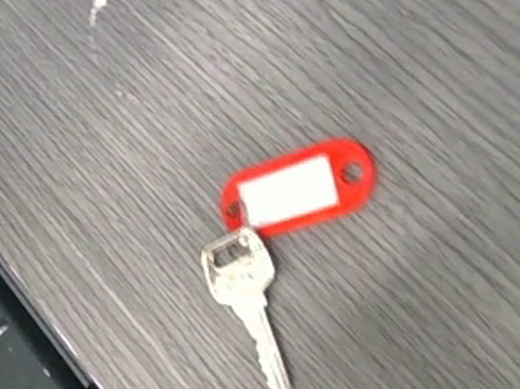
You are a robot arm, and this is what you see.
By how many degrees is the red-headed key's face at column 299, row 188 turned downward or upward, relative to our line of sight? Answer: upward by 6 degrees
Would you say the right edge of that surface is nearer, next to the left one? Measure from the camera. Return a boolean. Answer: true
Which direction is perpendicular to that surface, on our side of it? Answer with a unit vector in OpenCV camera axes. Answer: [-0.41, -0.09, -0.91]
